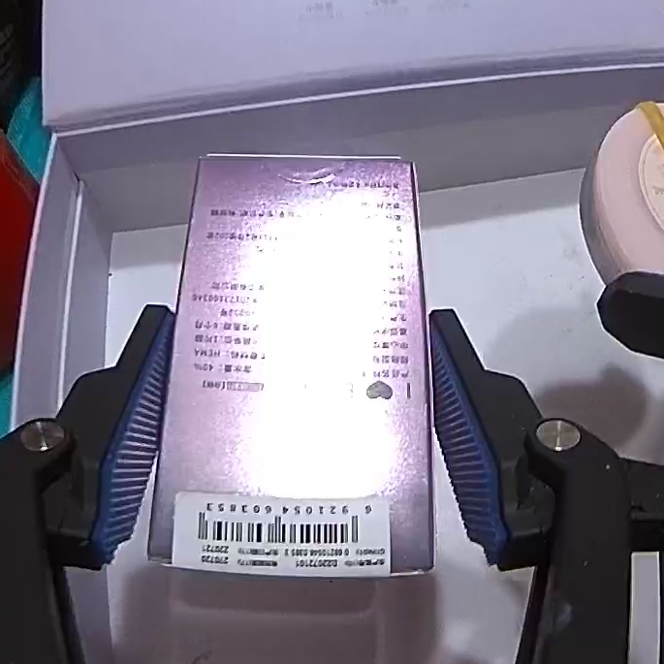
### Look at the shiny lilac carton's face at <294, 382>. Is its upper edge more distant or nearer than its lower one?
more distant

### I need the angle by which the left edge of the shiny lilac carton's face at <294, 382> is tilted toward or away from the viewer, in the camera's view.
0 degrees

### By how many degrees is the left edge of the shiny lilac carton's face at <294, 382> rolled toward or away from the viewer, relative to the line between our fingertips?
1 degree away from the viewer

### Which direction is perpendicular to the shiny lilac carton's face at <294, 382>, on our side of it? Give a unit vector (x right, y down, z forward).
(0.06, -0.36, -0.93)

